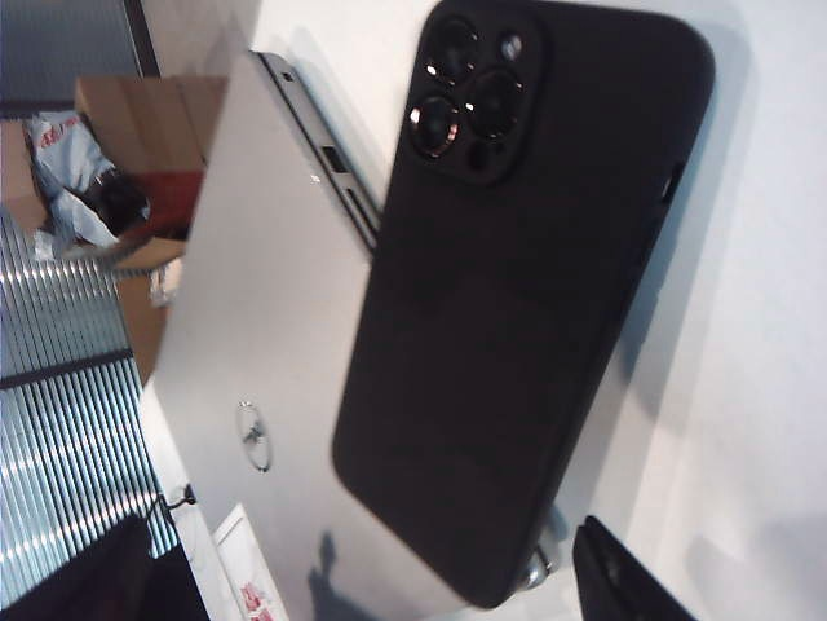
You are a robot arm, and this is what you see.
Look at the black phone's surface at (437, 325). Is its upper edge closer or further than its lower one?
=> closer
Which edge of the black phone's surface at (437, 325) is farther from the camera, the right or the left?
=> the left edge
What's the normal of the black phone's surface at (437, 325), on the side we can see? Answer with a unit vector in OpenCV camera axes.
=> (-0.69, 0.11, -0.71)
